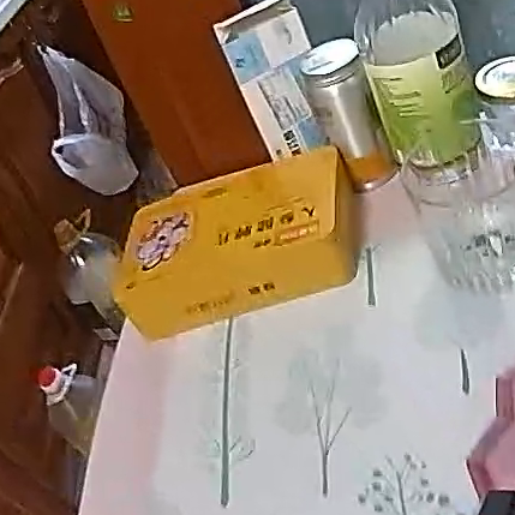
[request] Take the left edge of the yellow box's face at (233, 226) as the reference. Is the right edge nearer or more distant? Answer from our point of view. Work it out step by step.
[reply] Normal (right, down, forward): [-0.41, -0.67, -0.62]
Result: Nearer.
